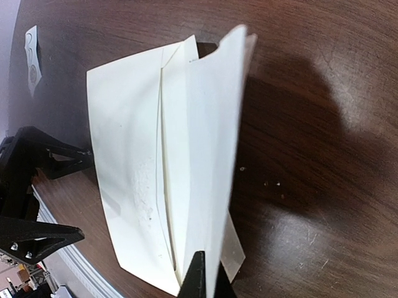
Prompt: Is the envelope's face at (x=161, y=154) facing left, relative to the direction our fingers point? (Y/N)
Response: Y

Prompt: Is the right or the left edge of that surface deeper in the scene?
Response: Left

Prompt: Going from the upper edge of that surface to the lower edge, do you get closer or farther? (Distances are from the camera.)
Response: Farther

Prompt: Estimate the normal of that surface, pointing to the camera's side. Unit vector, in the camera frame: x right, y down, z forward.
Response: [-0.51, 0.19, -0.84]

